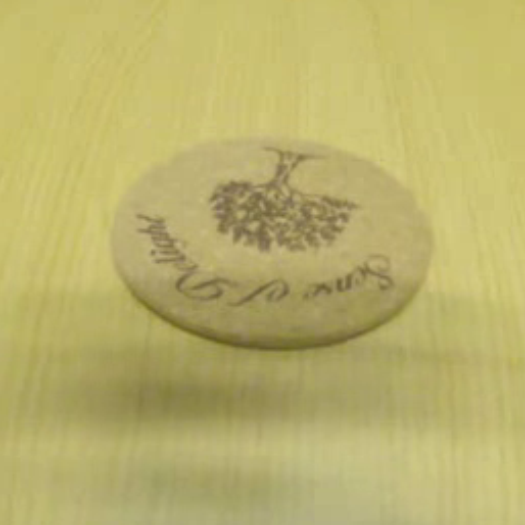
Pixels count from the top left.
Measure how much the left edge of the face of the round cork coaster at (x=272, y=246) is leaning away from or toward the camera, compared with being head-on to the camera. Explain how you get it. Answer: Normal (right, down, forward): (0.04, -0.65, -0.76)
Result: Toward the camera by 4 degrees.
